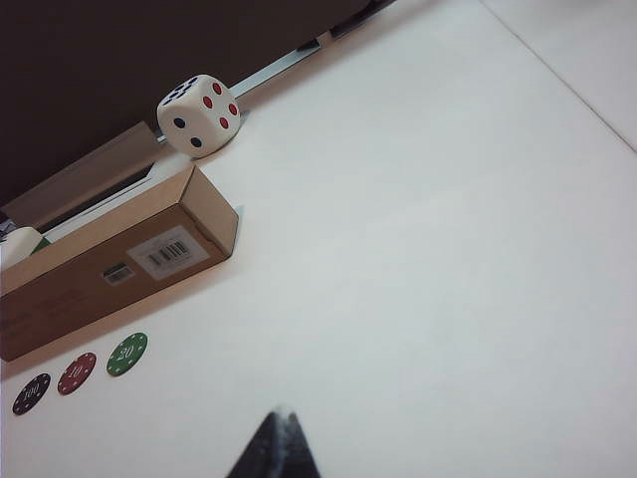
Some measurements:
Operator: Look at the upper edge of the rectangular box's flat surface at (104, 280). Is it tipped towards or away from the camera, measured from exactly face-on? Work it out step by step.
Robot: Normal (right, down, forward): x=-0.01, y=0.60, z=-0.80
Result: towards
